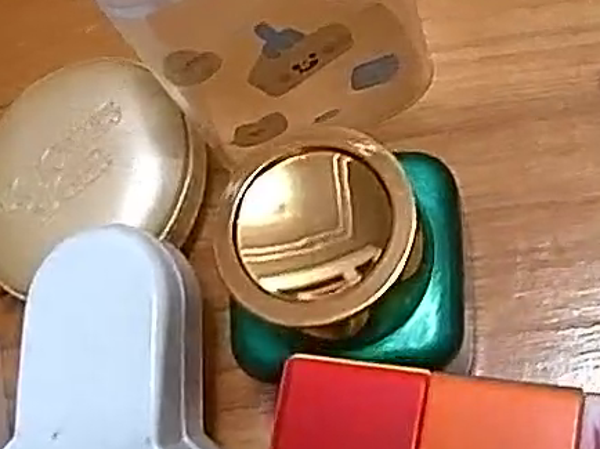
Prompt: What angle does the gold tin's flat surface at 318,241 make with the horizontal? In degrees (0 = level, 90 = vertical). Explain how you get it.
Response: Normal (right, down, forward): (-0.28, -0.34, -0.90)
Up: (-0.27, -0.35, -0.90)
Result: 0°

